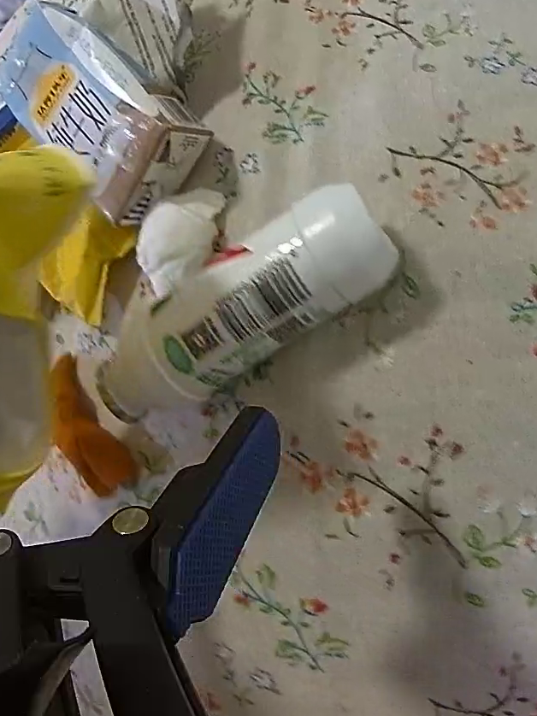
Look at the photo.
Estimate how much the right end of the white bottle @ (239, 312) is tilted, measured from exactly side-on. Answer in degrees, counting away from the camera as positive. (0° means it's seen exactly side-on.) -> -28
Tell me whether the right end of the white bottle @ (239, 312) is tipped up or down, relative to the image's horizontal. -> up
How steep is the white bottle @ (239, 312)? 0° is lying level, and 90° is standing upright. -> 4°
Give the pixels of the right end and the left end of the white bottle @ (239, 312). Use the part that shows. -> (379, 221) and (104, 406)
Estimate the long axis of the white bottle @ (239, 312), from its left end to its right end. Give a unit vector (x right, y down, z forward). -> x=0.77, y=-0.48, z=-0.42
